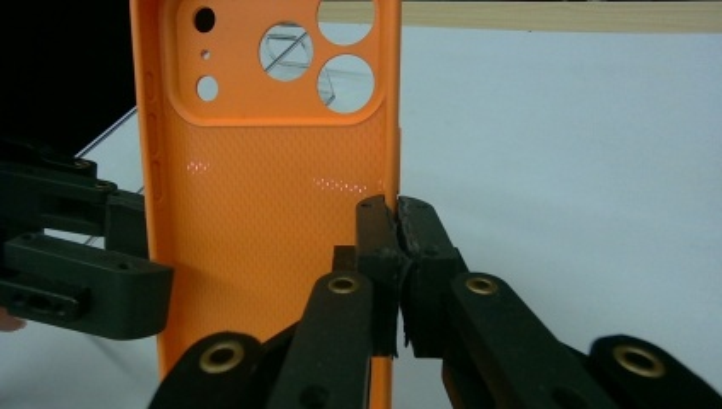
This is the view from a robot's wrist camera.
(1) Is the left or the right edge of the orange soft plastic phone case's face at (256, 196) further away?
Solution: Left.
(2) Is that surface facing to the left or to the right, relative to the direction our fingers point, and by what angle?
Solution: 7° left.
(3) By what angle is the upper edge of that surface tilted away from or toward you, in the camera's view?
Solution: 7° toward.
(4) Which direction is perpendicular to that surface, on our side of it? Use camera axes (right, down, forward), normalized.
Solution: x=-0.11, y=0.13, z=-0.99
